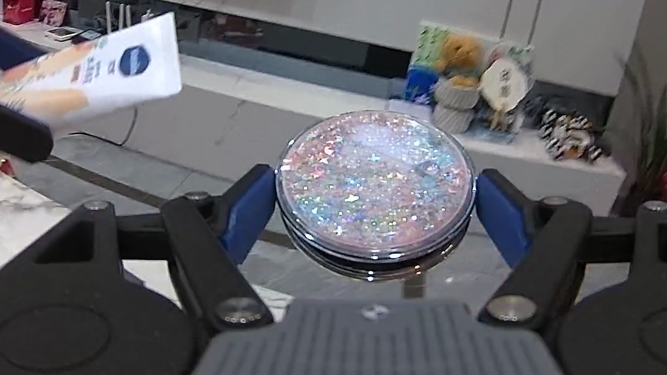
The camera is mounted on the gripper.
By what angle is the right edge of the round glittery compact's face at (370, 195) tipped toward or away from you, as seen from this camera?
toward by 2 degrees
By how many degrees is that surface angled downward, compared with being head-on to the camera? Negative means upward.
-33
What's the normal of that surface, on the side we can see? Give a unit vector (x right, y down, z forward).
x=-0.09, y=-0.57, z=-0.82
